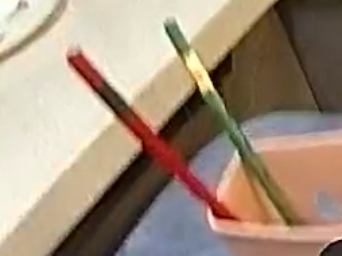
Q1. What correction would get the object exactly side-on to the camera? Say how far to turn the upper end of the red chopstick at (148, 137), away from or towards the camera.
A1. Turn it 17° away from the camera

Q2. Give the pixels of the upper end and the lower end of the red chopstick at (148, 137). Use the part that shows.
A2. (67, 50) and (233, 221)

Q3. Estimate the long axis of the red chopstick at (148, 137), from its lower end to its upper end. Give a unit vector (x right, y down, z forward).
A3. [-0.67, -0.69, -0.29]

